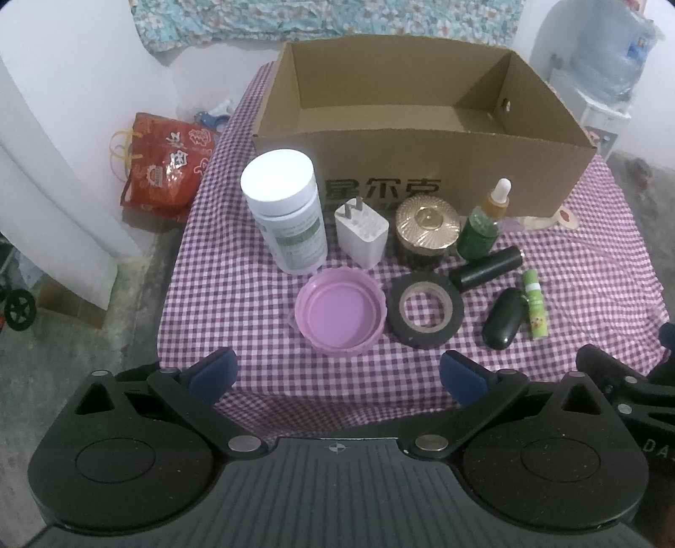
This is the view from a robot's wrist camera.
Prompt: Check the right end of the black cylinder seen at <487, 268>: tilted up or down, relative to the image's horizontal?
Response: up

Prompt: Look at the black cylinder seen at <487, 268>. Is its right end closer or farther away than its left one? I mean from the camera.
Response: farther away

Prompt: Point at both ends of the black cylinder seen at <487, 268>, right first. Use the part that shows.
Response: <523, 252> and <451, 284>

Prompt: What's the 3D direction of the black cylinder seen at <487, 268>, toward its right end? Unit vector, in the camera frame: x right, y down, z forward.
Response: [0.94, -0.34, 0.10]

